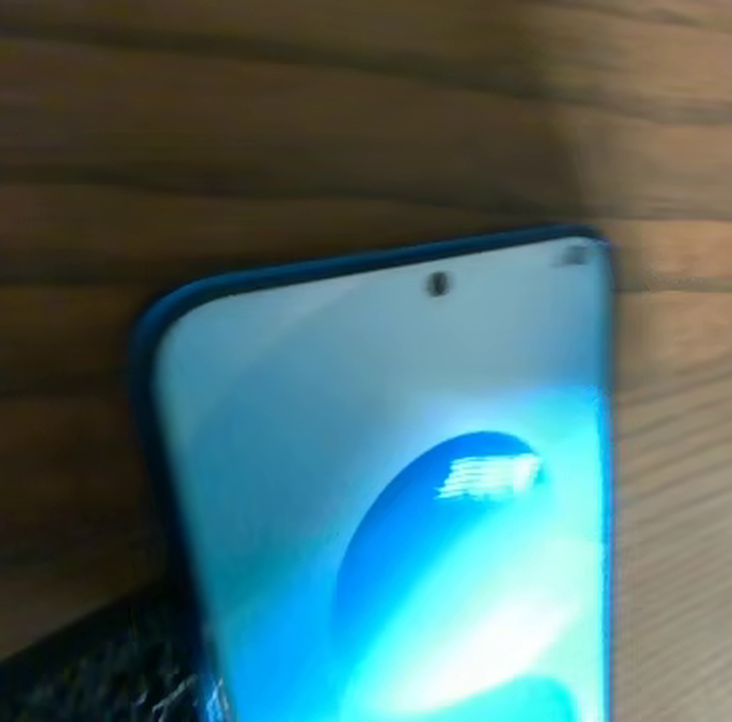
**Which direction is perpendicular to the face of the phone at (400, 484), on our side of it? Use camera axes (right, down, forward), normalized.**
(0.36, 0.14, -0.92)

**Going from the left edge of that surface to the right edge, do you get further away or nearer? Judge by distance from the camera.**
further away

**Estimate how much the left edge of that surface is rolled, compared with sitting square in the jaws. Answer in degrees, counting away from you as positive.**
-34

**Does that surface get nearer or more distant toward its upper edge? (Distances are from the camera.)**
nearer

